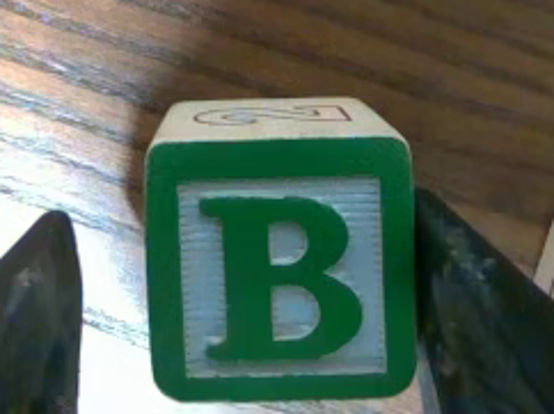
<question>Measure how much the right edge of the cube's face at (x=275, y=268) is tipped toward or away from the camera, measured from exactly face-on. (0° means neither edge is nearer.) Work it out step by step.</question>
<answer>Normal (right, down, forward): x=0.06, y=0.27, z=-0.96
Result: 4° away.</answer>
